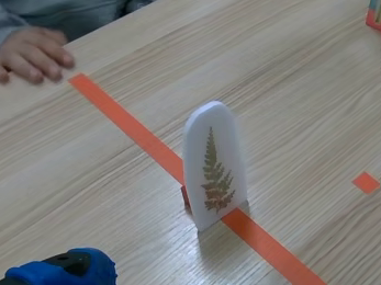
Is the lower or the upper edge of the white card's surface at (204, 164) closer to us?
the upper edge
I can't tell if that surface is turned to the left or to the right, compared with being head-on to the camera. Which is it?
to the right
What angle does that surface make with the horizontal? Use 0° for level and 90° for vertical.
83 degrees
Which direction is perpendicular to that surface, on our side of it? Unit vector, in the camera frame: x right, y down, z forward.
x=0.53, y=0.43, z=-0.73
